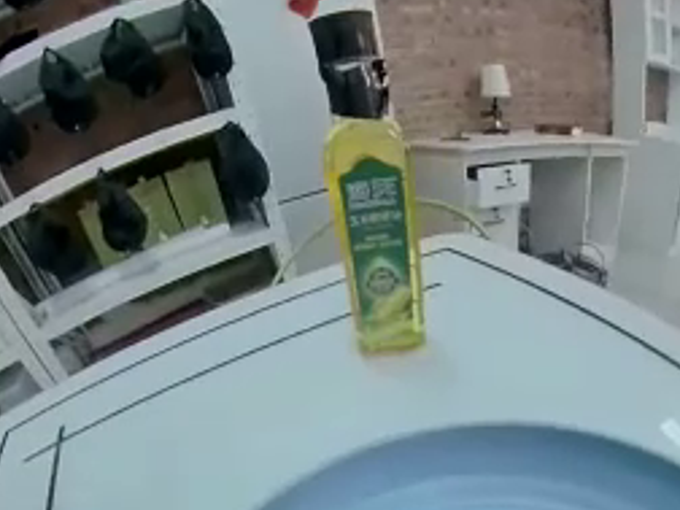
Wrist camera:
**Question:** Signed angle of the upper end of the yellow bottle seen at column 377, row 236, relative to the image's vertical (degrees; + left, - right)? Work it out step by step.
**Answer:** Ends: upper column 356, row 114; lower column 393, row 351
Result: 9

